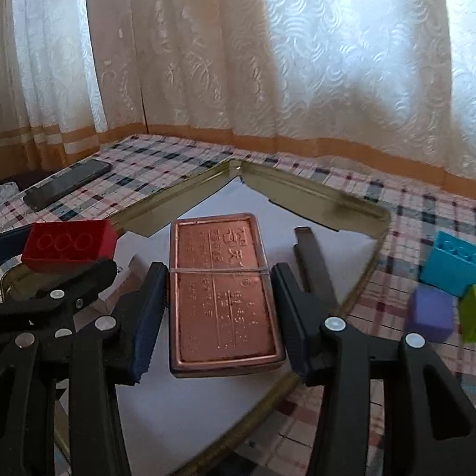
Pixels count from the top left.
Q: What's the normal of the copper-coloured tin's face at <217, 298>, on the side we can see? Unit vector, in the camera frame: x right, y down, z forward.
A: [-0.01, -0.59, -0.81]
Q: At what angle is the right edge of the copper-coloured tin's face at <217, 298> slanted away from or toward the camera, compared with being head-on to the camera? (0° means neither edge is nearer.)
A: toward by 4°
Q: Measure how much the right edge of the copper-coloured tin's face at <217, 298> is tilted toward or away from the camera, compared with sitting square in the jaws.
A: toward by 4°
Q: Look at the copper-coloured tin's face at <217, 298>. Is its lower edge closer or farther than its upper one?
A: closer
